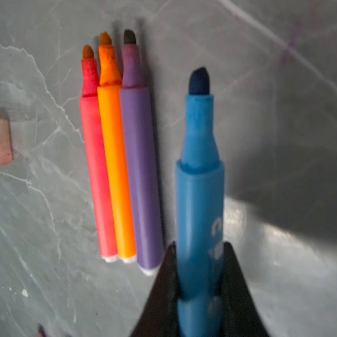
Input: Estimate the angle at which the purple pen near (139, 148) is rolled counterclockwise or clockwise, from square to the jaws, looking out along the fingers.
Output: 3° counterclockwise
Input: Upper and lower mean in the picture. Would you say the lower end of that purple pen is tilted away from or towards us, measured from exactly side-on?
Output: Away from us
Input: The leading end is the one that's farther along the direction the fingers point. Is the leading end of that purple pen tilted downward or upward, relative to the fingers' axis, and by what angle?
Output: 73° upward
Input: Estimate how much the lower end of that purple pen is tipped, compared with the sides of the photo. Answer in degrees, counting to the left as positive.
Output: -5
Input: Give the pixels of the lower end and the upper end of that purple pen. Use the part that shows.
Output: (152, 275) and (129, 29)
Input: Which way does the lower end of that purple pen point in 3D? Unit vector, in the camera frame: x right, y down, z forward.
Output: x=0.08, y=0.94, z=0.34
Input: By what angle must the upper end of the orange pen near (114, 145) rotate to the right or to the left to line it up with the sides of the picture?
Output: Turn it 6° to the right
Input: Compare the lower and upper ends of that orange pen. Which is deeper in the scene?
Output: The lower end
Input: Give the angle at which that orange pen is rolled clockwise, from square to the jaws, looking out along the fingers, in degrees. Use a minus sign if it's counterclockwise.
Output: -3
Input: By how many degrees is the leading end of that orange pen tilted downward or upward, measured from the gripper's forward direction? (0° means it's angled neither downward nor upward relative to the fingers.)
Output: 73° upward
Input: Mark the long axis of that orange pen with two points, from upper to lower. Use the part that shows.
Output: (103, 32) and (126, 263)
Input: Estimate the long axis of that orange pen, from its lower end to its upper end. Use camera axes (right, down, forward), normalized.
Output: x=-0.07, y=-0.94, z=-0.33
